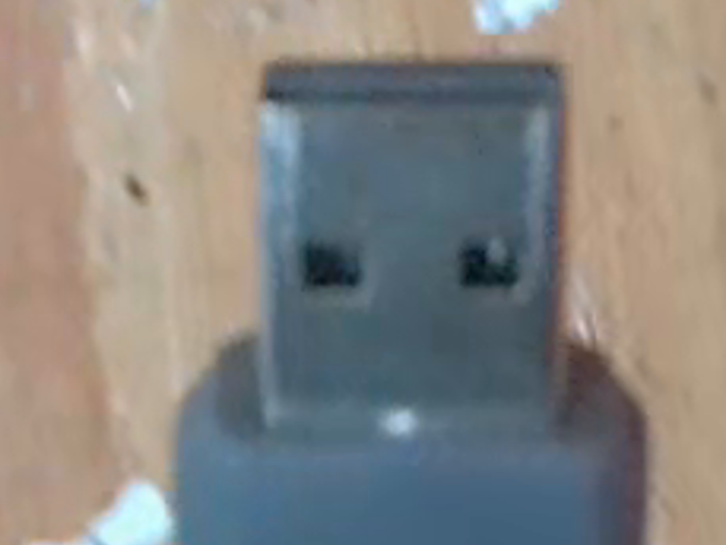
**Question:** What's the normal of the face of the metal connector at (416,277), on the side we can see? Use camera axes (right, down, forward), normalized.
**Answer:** [0.02, 0.36, -0.93]

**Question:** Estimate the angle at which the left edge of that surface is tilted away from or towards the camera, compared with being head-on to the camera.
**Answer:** 3 deg towards

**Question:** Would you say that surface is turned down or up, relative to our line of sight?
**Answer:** down

